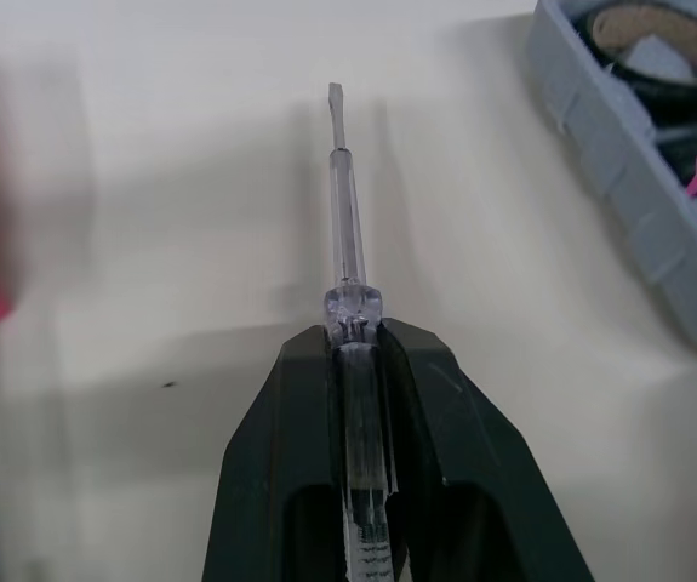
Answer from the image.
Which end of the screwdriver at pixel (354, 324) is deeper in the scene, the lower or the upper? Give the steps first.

Ends: upper (334, 83); lower (375, 581)
Axis, lower to upper (right, down, forward): x=-0.07, y=-0.86, z=0.50
Result: upper

